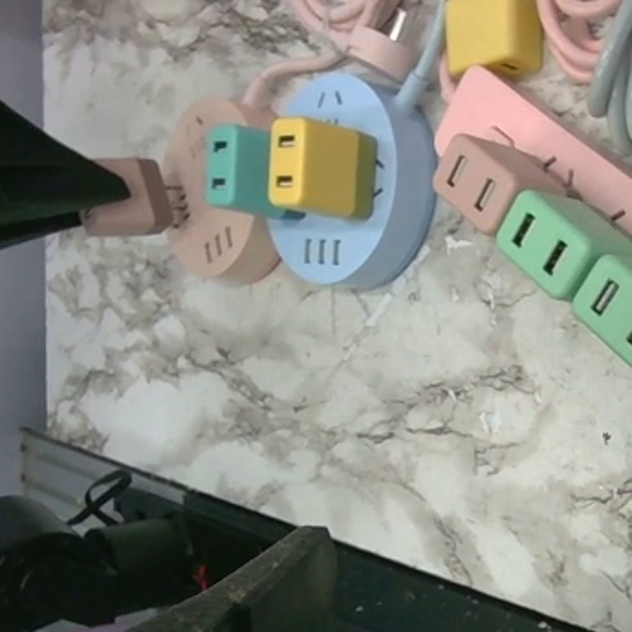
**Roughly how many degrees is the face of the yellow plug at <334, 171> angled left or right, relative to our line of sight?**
39° right

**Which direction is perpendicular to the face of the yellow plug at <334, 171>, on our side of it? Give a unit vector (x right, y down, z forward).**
x=0.61, y=0.09, z=-0.79

